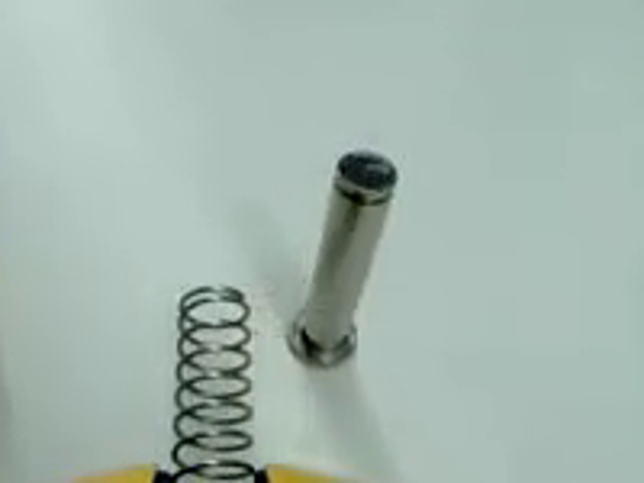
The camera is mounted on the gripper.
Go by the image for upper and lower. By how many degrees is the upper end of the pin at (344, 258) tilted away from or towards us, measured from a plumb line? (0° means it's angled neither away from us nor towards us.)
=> 0°.
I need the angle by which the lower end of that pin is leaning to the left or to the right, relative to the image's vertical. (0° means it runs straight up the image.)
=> 16° to the left.
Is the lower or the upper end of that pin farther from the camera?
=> The lower end.
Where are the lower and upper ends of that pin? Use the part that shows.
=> (312, 364) and (372, 152)
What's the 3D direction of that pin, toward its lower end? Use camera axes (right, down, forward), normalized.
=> x=-0.15, y=0.63, z=0.76
